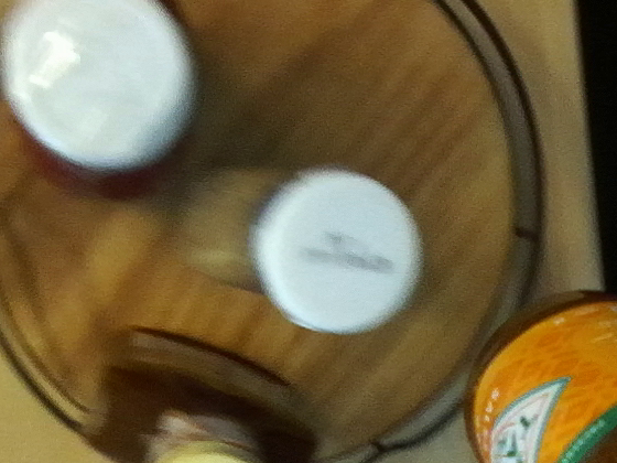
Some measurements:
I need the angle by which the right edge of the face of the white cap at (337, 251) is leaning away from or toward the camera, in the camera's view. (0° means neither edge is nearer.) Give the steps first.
Normal (right, down, forward): [0.12, 0.02, -0.99]
Result: 8 degrees away
